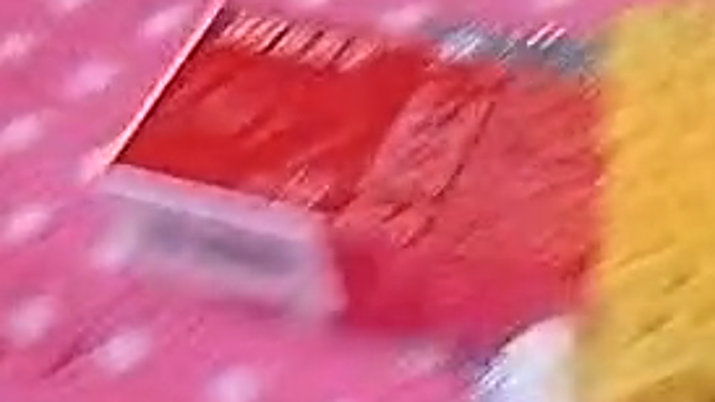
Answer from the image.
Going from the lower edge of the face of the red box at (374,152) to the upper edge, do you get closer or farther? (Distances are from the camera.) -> farther
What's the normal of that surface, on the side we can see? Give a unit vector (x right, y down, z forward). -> (-0.08, -0.68, -0.73)
